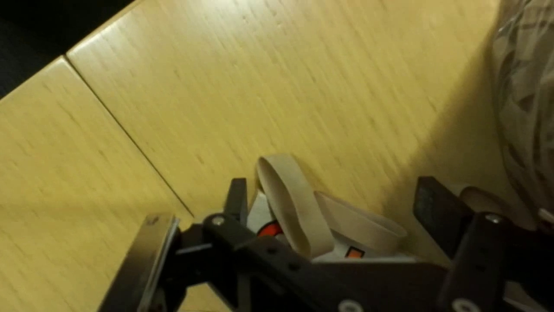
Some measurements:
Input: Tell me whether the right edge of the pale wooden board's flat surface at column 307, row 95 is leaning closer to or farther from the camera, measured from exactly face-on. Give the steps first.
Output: Normal (right, down, forward): (0.09, 0.17, -0.98)
Result: Farther
